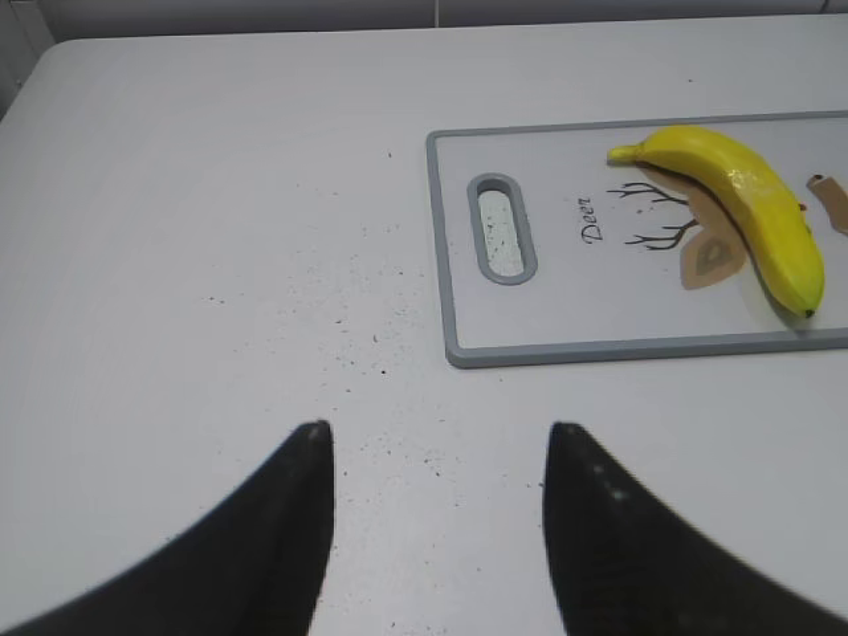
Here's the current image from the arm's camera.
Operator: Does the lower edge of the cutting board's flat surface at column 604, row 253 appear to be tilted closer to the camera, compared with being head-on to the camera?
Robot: yes
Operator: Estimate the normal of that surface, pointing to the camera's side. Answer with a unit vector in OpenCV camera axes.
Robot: x=-0.04, y=-0.60, z=-0.80
